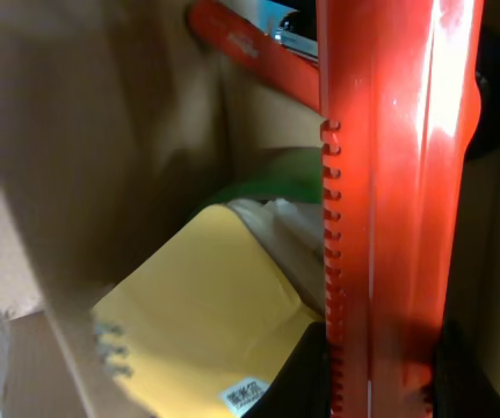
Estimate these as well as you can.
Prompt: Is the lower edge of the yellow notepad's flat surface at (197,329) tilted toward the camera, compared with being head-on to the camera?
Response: No.

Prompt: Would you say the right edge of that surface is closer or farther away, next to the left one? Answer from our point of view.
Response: Closer.

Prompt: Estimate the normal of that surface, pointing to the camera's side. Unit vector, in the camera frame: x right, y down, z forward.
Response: [-0.45, 0.20, -0.87]

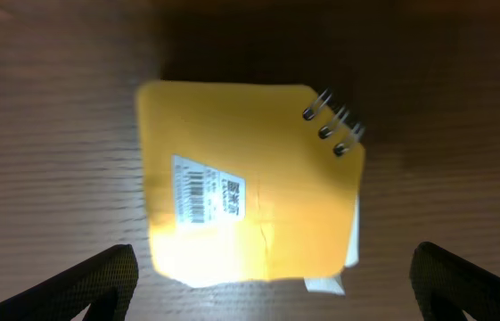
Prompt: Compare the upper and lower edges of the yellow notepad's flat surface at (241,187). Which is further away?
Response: The lower edge.

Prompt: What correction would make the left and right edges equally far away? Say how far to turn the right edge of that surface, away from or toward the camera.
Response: Turn it 3 deg away from the camera.

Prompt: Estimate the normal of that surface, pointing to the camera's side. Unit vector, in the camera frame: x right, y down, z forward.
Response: [-0.03, 0.31, -0.95]

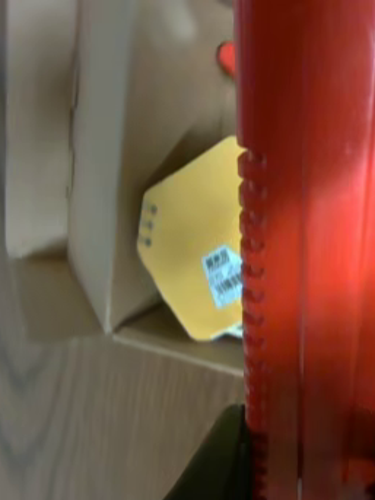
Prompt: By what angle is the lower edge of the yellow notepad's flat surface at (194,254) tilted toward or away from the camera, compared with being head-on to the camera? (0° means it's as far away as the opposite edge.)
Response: 7 deg away from the camera.

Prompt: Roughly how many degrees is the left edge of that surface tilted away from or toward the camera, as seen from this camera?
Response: 28 deg away from the camera.

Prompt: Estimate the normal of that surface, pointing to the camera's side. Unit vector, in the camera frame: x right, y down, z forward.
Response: [-0.48, 0.11, -0.87]

